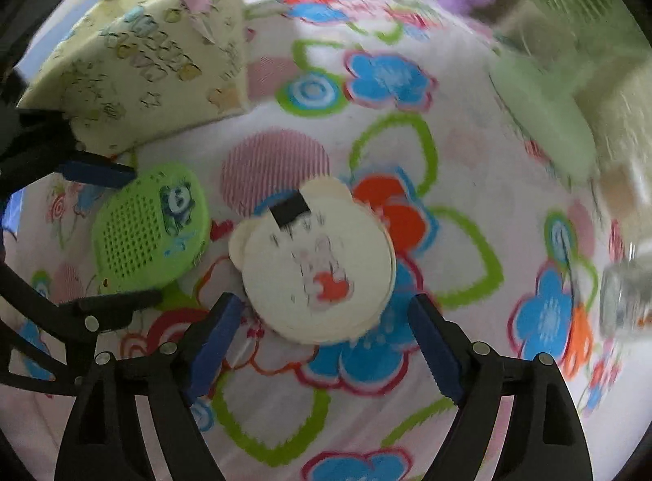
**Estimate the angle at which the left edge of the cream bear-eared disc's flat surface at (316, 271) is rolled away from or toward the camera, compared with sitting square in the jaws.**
2° toward

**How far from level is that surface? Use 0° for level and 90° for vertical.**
0°

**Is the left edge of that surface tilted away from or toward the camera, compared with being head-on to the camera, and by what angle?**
1° toward

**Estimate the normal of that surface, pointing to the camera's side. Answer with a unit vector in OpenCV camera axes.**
(0.05, -0.23, -0.97)

